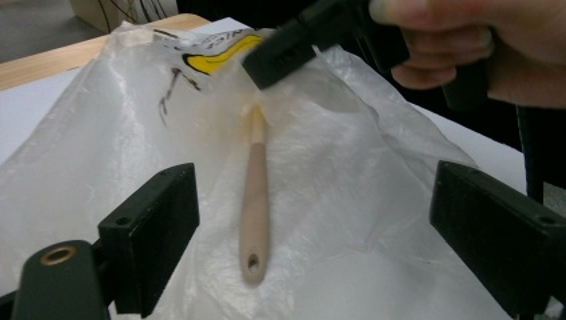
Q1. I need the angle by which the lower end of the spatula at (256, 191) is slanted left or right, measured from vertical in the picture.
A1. 2° left

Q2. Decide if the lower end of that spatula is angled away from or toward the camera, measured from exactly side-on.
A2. Toward

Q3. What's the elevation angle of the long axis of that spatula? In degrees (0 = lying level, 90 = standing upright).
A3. 3°

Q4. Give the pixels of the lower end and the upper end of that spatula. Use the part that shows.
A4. (253, 283) and (258, 104)

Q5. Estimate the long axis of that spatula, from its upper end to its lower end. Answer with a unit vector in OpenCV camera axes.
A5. (0.04, 0.70, -0.71)

